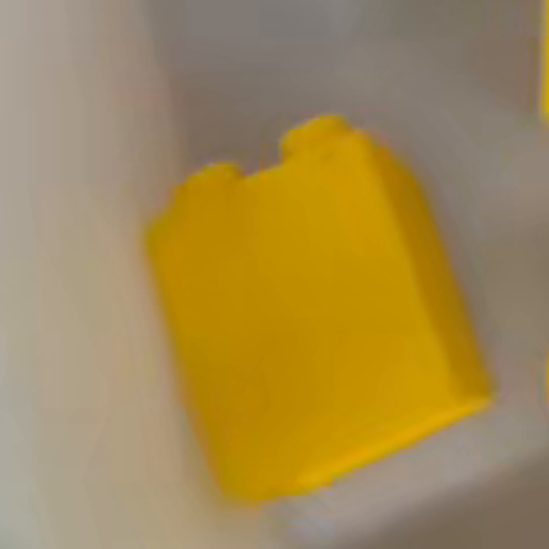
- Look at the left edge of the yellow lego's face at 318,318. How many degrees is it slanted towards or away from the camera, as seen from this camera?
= 17° away
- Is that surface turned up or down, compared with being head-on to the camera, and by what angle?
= 4° up
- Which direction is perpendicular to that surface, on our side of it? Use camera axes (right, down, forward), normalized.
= (-0.31, -0.09, -0.95)
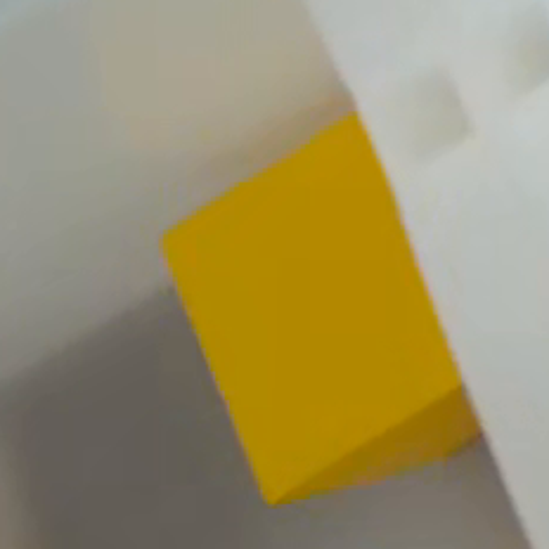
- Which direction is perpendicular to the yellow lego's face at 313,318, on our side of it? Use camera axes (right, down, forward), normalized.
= (-0.58, 0.00, -0.81)
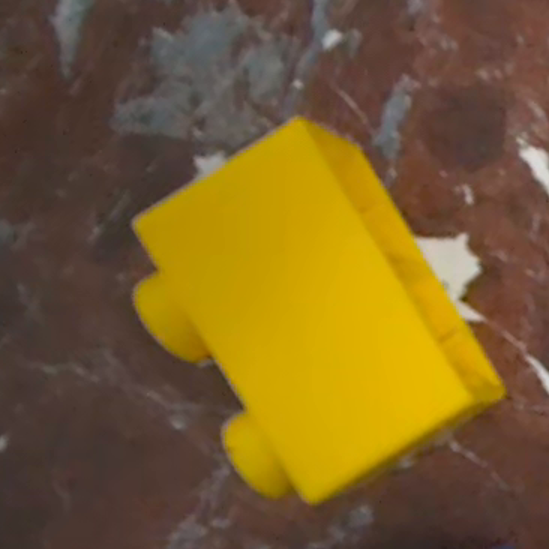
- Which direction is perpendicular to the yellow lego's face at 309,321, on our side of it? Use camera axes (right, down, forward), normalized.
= (-0.41, -0.05, -0.91)
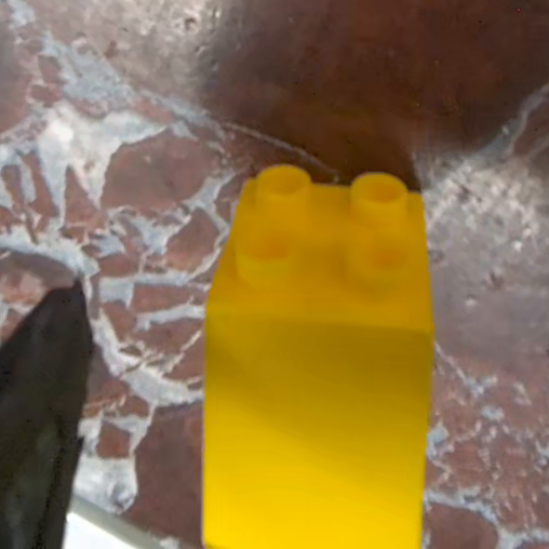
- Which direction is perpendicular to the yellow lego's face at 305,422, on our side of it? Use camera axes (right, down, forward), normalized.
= (-0.14, 0.60, -0.79)
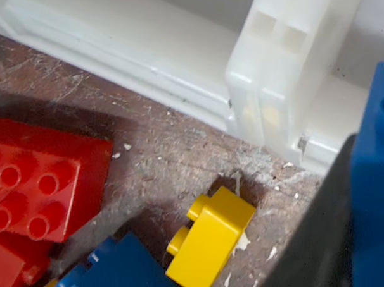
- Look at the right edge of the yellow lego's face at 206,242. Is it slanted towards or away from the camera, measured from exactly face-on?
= towards
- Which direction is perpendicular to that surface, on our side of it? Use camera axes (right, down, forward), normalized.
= (-0.48, 0.35, -0.80)
